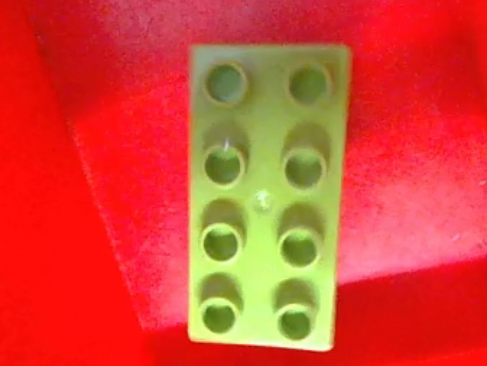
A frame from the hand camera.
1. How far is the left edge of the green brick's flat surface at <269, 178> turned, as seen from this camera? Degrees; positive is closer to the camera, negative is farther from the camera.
-5
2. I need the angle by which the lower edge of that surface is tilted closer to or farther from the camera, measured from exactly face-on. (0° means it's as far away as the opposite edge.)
13° farther from the camera
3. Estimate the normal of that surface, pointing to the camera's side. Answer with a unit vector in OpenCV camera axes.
[-0.13, 0.23, -0.96]
